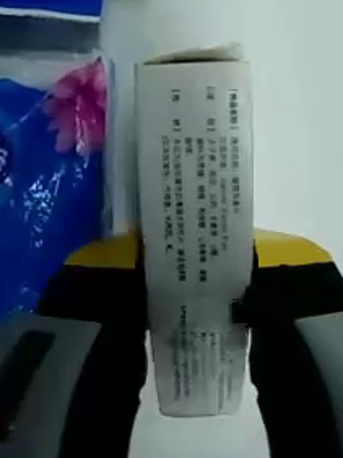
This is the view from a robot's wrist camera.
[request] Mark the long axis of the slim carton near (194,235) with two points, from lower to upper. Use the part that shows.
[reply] (201,416) and (188,48)
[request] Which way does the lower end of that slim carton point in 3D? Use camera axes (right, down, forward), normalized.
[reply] [0.04, 0.93, 0.38]
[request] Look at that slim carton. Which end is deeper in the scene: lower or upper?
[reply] lower
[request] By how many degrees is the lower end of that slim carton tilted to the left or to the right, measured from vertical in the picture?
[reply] 2 degrees right
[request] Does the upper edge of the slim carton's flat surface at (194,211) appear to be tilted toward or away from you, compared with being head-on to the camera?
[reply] toward
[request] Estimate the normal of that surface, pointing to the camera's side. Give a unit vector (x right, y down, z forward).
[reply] [-0.02, 0.37, -0.93]
